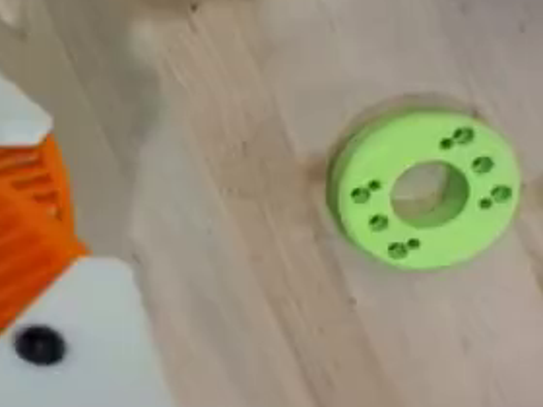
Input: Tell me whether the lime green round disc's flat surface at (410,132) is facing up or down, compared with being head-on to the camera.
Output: down
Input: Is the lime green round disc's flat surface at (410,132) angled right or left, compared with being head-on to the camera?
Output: right
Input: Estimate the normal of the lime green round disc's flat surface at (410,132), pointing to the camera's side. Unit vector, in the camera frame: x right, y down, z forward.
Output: x=0.28, y=0.30, z=-0.91
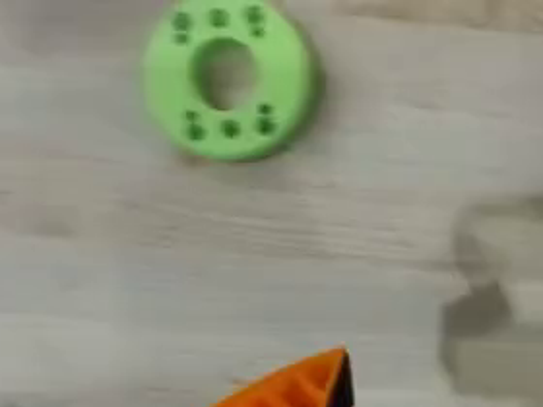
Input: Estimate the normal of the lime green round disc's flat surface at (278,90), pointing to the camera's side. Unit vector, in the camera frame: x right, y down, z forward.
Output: x=-0.33, y=-0.07, z=-0.94
